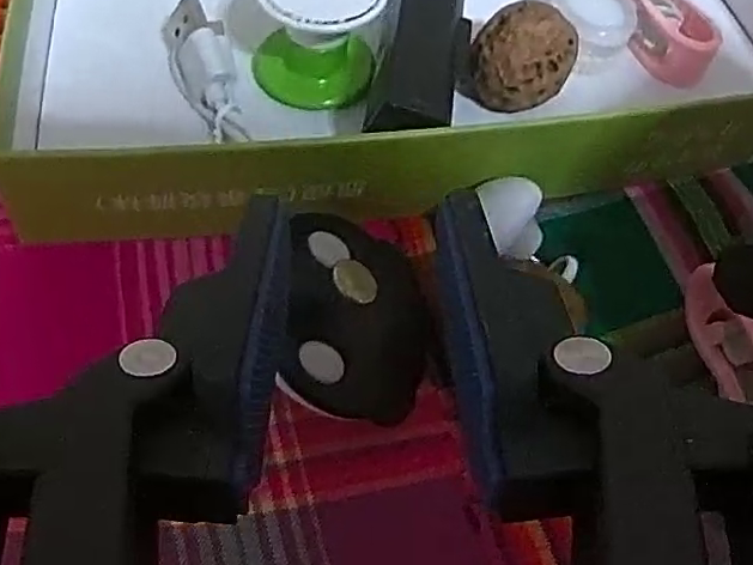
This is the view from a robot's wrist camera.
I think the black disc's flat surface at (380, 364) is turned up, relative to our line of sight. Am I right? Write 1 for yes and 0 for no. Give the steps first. Normal (right, down, forward): x=0.54, y=-0.33, z=-0.77
Result: 1
